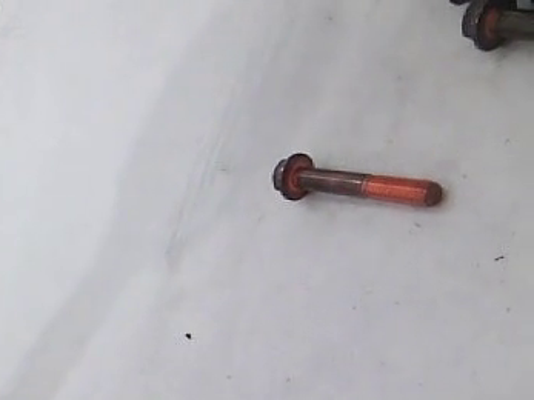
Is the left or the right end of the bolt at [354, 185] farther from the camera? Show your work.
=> Ends: right [442, 196]; left [273, 175]
Axis, left to right (right, down, forward): [0.69, 0.14, -0.71]
Result: left
